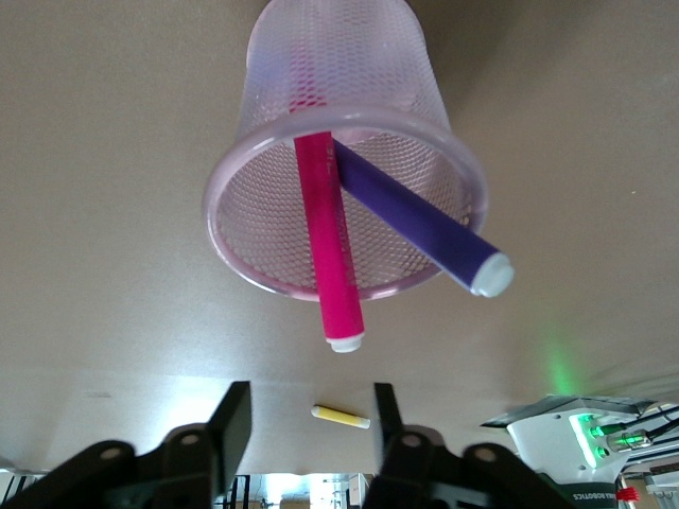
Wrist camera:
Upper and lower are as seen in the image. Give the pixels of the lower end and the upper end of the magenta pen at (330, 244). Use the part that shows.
(347, 352) and (313, 134)
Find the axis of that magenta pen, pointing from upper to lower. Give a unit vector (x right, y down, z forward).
x=0.15, y=0.99, z=-0.05
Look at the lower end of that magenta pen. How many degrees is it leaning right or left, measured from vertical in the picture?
right by 9°
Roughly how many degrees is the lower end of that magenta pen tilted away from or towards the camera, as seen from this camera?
towards the camera by 5°
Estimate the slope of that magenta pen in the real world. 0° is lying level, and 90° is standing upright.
56°
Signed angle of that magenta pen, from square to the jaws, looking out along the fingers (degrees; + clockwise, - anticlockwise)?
-8
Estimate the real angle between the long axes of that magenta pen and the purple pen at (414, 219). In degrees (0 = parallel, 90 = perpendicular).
51°
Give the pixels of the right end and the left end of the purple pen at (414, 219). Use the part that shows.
(505, 288) and (326, 153)
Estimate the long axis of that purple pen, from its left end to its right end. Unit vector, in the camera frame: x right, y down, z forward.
x=0.49, y=0.52, z=-0.70
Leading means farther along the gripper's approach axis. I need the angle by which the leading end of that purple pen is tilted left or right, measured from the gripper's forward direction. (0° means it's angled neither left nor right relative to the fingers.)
left by 33°
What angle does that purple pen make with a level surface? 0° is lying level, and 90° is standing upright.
58°
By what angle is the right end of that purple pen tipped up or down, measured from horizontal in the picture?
down by 37°
